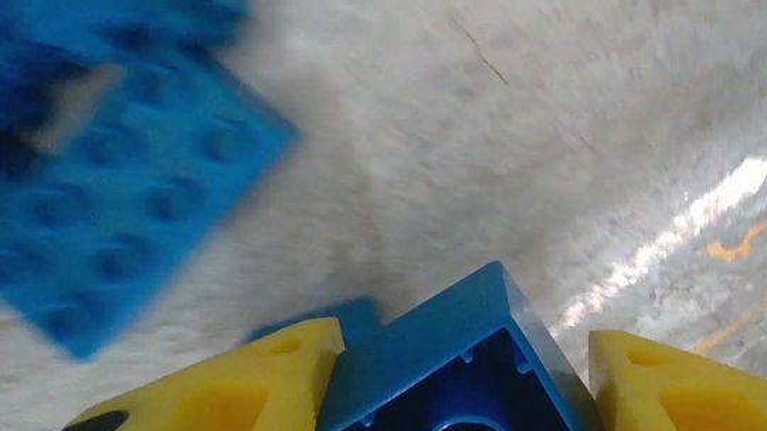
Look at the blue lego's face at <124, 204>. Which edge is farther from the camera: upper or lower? lower
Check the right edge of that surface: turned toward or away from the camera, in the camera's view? toward
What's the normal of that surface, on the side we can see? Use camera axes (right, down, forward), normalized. [-0.11, 0.19, -0.97]
